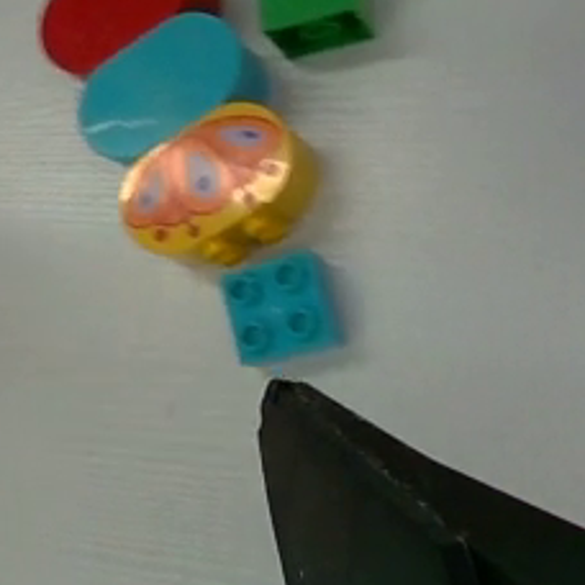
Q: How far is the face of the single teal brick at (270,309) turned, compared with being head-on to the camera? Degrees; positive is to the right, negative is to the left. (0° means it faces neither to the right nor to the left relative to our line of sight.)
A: -16
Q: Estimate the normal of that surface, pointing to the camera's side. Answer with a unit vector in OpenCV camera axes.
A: x=-0.26, y=-0.13, z=-0.96
